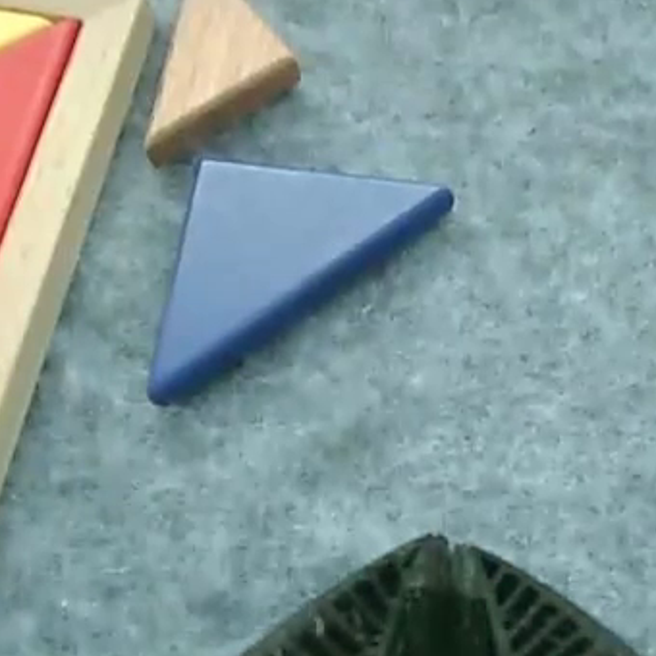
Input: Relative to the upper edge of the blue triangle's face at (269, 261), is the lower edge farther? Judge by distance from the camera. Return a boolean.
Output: False
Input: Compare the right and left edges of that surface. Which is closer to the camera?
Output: The right edge.
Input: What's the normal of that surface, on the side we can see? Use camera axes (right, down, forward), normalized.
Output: (-0.14, -0.37, -0.92)
